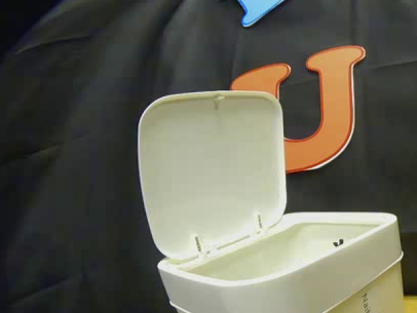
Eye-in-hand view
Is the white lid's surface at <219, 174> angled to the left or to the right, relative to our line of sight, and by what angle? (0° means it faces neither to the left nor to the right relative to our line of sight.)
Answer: 32 deg to the right
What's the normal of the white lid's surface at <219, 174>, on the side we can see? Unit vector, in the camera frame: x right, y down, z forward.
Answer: [0.49, -0.10, -0.86]
